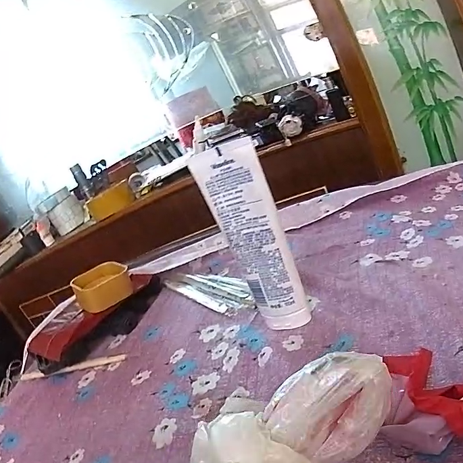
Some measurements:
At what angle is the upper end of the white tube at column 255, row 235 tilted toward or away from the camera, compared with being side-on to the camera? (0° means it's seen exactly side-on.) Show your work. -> Ends: upper column 215, row 143; lower column 293, row 328
Axis, lower to upper (right, down, forward): x=-0.39, y=-0.91, z=-0.17
Result: 12 deg toward.
